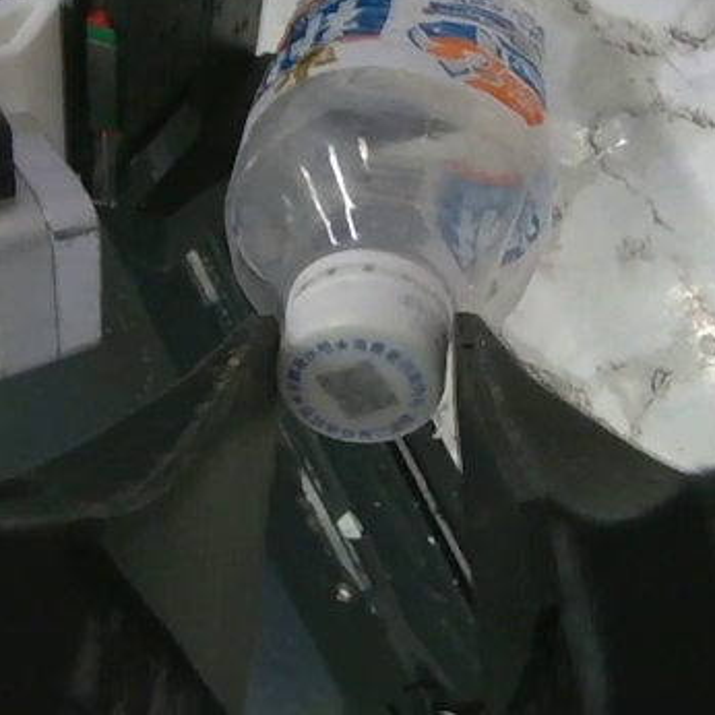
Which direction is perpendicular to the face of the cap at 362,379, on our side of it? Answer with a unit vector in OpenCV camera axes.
x=-0.08, y=0.66, z=-0.75
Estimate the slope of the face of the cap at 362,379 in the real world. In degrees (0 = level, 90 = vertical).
33 degrees.
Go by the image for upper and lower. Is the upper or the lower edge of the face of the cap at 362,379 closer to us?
Upper.
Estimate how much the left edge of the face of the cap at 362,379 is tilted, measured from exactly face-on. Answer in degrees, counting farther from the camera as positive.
6
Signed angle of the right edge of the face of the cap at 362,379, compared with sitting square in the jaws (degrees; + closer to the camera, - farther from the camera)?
2
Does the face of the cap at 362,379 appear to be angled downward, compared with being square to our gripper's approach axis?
No.
